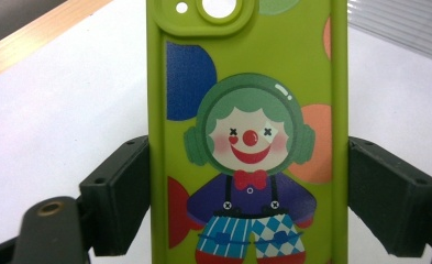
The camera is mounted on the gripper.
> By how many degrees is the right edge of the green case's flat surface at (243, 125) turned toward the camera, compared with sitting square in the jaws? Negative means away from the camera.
1
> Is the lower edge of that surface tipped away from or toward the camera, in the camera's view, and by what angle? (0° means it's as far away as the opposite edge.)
away from the camera by 2 degrees
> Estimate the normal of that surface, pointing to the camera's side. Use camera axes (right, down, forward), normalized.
x=-0.07, y=0.07, z=-1.00
